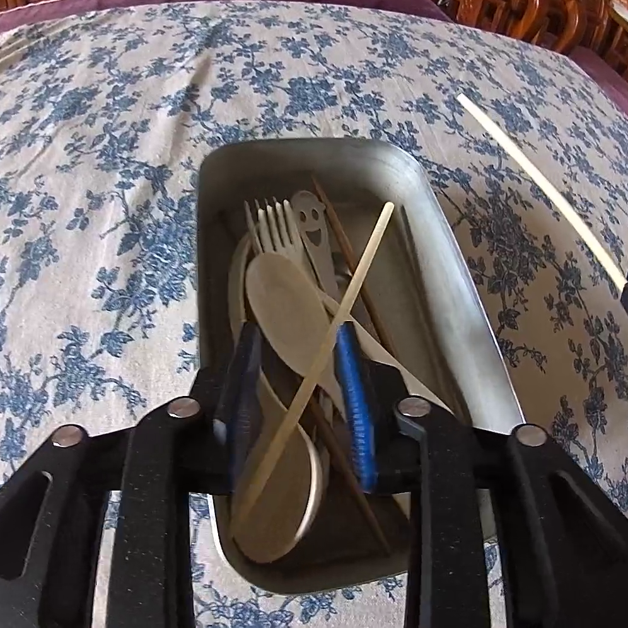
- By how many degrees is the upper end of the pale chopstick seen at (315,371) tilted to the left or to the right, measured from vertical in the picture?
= 26° right.
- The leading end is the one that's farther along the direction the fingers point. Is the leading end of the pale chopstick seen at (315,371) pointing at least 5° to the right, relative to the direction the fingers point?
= Yep.
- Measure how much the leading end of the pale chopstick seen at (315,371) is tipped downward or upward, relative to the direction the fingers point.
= 30° up.
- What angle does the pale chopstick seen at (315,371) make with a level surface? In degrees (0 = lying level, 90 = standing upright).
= 5°.
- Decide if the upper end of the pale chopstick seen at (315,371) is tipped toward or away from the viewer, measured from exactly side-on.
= Away.
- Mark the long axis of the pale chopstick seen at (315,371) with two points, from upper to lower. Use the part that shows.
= (390,202) and (230,532)
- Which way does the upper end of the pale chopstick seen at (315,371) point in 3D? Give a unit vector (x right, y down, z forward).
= [0.39, -0.76, 0.53]
